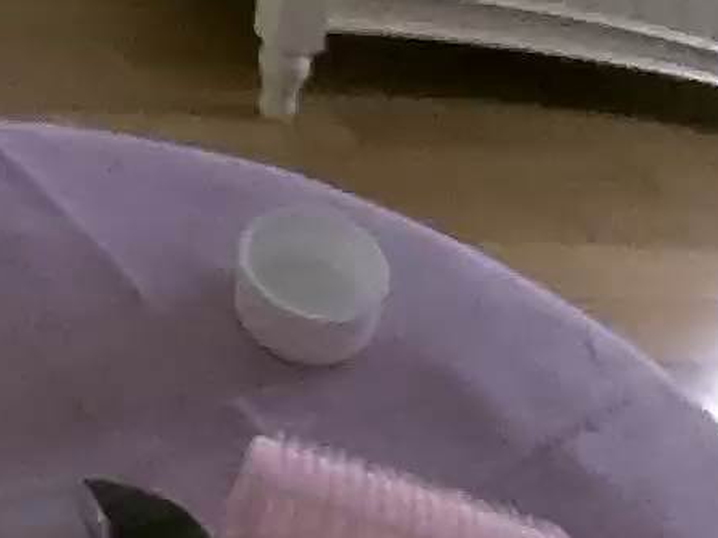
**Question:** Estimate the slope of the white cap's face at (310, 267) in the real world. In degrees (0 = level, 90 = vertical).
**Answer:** 7°

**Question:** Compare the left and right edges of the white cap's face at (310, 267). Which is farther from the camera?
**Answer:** the right edge

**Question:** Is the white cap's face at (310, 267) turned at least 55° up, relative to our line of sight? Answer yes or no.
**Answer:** no

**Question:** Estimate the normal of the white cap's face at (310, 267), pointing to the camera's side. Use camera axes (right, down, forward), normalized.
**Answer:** x=0.21, y=-0.71, z=-0.67

